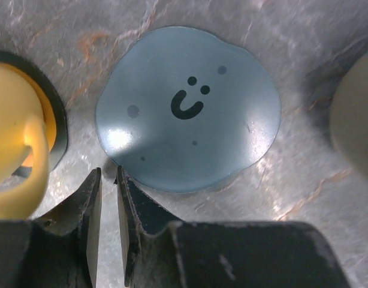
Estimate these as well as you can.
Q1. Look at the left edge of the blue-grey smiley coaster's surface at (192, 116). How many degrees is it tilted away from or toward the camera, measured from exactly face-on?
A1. 6 degrees away

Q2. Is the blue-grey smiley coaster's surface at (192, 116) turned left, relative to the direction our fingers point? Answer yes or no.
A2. yes

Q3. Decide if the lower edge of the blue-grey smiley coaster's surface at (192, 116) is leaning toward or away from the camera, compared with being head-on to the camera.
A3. away

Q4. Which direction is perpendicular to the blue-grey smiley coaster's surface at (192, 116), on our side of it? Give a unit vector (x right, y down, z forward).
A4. (-0.13, 0.25, -0.96)

